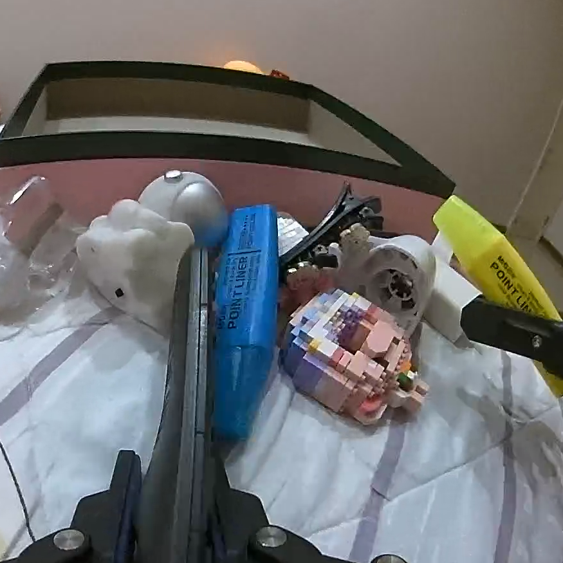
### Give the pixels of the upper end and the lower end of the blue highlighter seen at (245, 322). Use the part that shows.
(253, 203) and (231, 440)

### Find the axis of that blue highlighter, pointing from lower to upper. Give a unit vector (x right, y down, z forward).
x=0.03, y=-0.78, z=0.62

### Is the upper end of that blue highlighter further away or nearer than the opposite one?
Further away

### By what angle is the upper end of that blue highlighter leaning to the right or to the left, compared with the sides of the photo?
Right by 5 degrees

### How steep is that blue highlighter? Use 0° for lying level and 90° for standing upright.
14 degrees

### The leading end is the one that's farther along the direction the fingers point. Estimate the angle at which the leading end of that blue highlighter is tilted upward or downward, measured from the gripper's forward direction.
Up by 50 degrees

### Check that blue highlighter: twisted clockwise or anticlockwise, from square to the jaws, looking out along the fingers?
Clockwise

